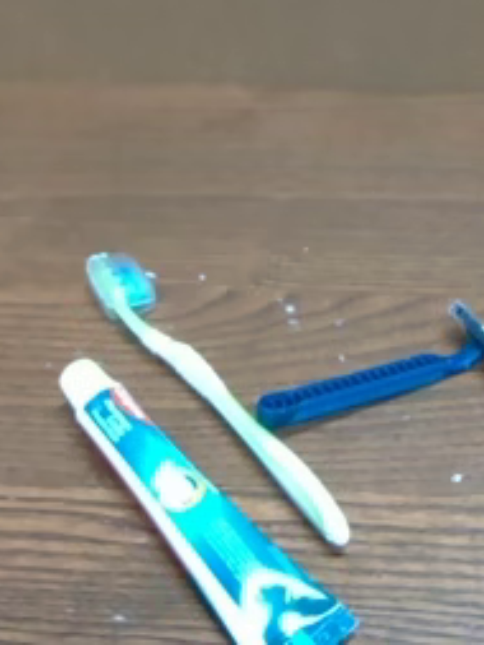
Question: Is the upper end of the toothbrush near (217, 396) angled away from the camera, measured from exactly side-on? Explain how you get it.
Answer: Ends: upper (88, 261); lower (351, 537)
Axis, lower to upper (right, down, forward): x=-0.57, y=-0.51, z=0.64
Result: Yes.

